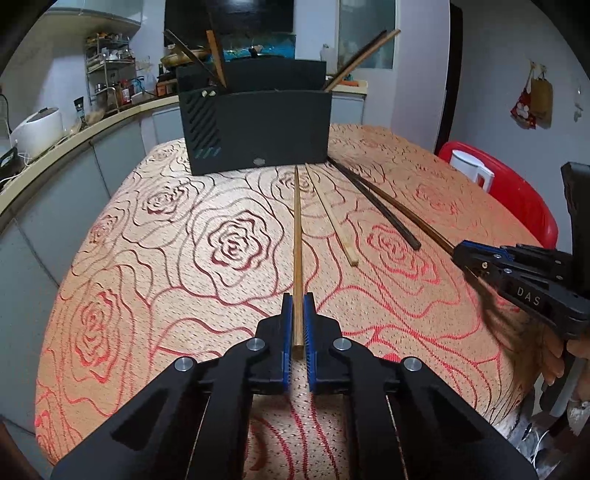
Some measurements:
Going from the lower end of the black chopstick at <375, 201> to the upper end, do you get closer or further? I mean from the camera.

further

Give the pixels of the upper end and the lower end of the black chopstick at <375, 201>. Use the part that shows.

<328, 156> and <419, 249>

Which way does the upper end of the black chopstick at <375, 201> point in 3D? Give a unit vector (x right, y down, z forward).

x=-0.25, y=-0.63, z=0.73

